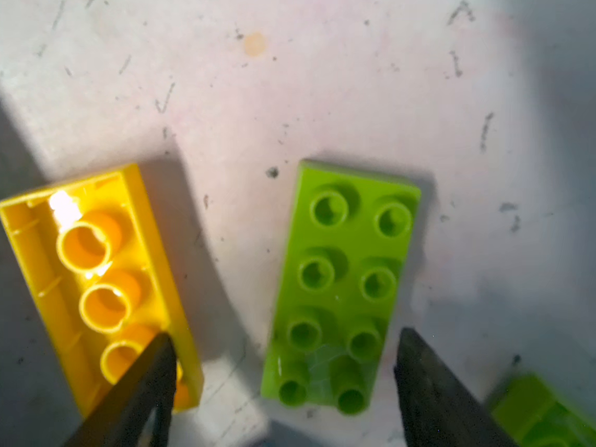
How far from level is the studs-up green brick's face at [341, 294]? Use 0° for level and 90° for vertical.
3°
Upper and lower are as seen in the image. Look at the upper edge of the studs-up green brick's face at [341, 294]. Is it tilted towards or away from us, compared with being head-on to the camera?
towards
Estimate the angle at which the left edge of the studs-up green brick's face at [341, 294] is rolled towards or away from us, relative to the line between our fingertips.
away by 1°
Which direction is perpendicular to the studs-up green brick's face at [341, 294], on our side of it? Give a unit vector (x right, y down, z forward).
(0.05, 0.33, -0.94)
